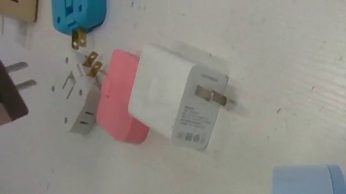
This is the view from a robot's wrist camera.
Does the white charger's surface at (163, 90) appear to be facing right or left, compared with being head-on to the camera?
Left.
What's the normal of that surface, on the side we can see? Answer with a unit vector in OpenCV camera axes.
[-0.79, -0.20, -0.58]
